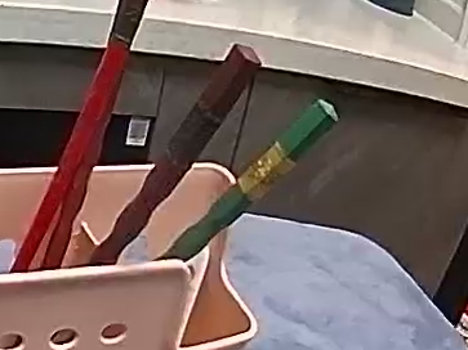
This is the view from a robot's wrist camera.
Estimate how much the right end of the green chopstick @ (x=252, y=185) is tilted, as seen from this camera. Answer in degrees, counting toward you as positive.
18
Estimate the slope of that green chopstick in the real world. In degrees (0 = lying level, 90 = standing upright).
61°
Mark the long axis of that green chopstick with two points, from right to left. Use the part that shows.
(x=331, y=104) and (x=168, y=263)
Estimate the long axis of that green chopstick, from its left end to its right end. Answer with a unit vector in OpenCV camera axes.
[0.70, -0.64, -0.30]
